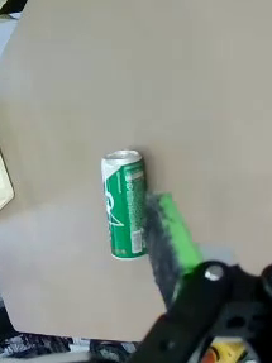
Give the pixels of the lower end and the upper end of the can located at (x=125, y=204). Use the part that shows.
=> (x=126, y=258) and (x=123, y=150)
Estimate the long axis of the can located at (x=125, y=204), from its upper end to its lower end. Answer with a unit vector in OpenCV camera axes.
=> x=0.04, y=0.96, z=0.29
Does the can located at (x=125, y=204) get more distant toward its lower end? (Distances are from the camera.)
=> Yes
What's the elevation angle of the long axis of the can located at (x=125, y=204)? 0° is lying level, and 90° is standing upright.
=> 3 degrees
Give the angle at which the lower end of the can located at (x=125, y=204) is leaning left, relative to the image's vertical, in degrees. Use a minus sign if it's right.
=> -2
